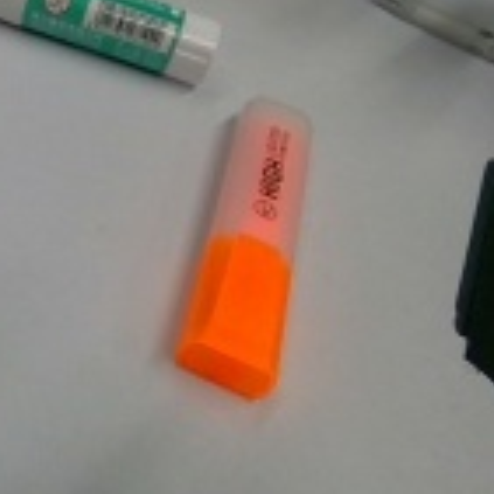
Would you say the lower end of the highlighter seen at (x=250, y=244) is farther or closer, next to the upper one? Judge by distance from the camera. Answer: closer
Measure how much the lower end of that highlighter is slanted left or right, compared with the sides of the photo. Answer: left by 10 degrees
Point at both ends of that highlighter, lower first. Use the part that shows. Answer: (x=223, y=391) and (x=276, y=101)
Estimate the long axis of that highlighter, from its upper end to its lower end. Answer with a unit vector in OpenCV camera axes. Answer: [-0.13, 0.66, -0.74]
